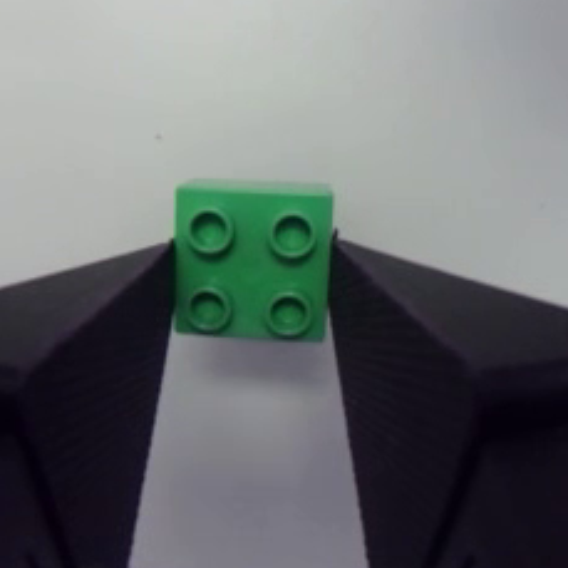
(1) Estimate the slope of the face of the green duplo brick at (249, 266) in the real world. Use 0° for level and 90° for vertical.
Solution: 2°
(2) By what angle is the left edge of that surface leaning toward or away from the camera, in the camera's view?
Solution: 5° away
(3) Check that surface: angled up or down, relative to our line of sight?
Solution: Down
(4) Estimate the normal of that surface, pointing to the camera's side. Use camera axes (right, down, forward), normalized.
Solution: x=-0.02, y=0.29, z=-0.96
